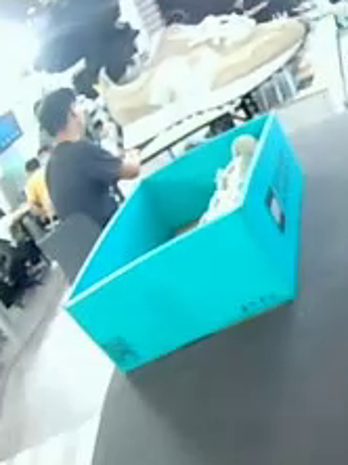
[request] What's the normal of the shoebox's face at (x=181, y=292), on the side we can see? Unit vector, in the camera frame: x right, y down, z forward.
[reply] x=-0.23, y=0.53, z=-0.82
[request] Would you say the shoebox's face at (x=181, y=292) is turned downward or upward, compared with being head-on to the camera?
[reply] Downward.
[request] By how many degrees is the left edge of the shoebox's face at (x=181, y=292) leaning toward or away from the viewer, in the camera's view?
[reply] Away from the viewer by 14 degrees.
